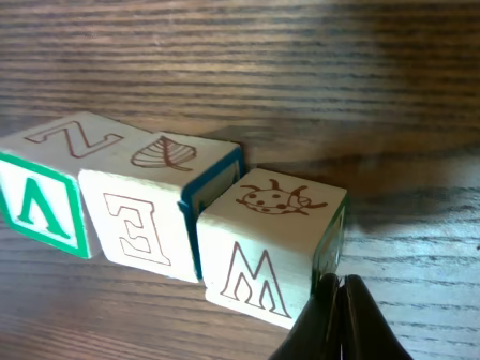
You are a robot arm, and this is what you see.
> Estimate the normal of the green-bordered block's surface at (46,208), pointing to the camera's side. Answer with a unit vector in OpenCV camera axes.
[-0.50, 0.43, -0.75]
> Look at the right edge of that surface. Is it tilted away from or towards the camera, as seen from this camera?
towards
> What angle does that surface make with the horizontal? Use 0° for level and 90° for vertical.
2 deg
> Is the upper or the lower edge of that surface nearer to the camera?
upper
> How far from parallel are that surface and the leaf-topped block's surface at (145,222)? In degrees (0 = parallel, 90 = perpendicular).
2 deg
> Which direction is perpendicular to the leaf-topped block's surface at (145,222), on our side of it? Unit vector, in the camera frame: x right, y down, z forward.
[-0.46, 0.45, -0.77]
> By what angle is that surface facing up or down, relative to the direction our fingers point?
1 deg down
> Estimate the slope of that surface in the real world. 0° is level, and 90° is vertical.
2 deg
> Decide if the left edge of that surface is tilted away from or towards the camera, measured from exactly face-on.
away
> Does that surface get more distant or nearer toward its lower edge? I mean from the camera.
more distant
